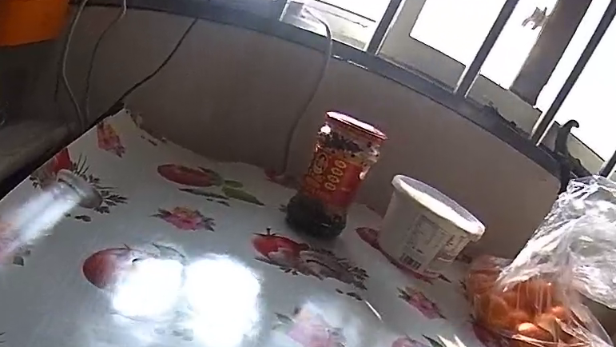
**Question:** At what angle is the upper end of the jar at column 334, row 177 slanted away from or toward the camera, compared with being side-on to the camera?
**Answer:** toward the camera by 14°

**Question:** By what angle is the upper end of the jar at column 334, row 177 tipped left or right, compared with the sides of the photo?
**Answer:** right by 22°

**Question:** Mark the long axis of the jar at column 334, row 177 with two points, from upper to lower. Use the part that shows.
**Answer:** column 357, row 119 and column 310, row 235

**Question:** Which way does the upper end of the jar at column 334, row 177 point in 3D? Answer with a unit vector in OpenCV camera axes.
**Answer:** [0.33, -0.91, -0.26]

